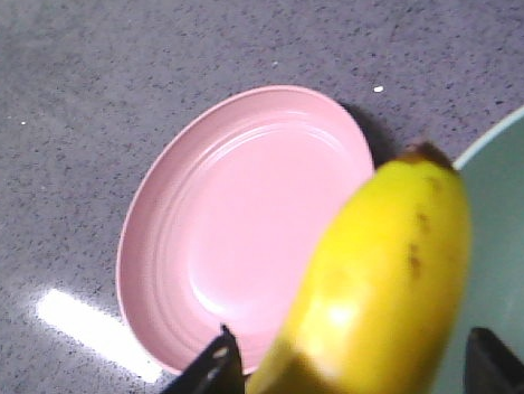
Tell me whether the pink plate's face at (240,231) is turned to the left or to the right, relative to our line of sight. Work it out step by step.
Normal (right, down, forward): (-0.56, -0.40, -0.72)
Result: to the left
